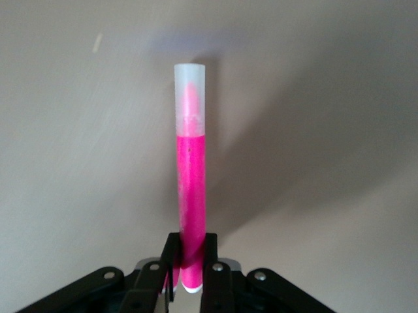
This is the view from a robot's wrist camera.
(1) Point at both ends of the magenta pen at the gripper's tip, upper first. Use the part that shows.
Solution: [189, 64] and [193, 292]
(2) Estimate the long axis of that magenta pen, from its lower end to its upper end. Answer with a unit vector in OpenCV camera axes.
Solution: x=0.00, y=-0.97, z=-0.22
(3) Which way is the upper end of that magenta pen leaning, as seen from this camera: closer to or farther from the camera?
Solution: closer
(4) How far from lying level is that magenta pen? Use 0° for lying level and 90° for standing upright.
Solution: 7 degrees
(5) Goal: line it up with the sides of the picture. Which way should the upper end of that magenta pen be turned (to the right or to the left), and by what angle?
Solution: turn it right by 1 degree
